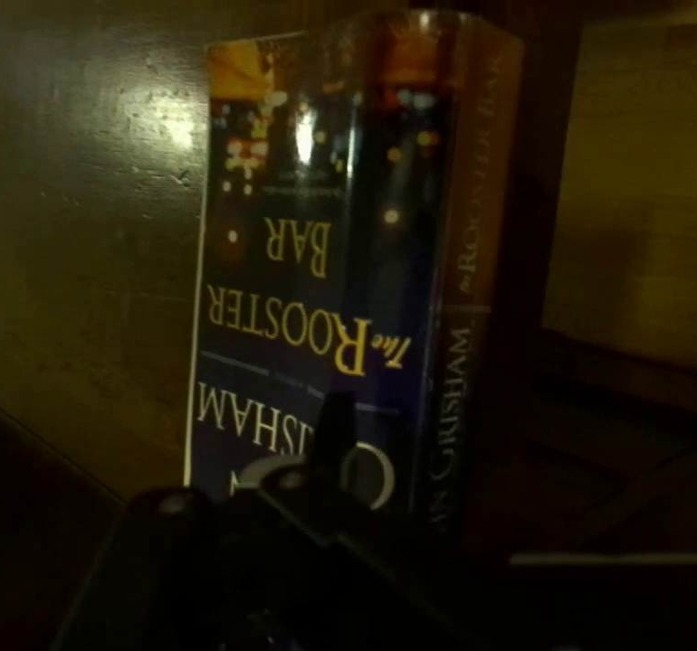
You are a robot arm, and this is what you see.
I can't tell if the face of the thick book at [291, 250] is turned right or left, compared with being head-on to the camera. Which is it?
left
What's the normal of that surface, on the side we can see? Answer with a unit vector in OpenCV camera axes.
x=-0.71, y=0.03, z=-0.70
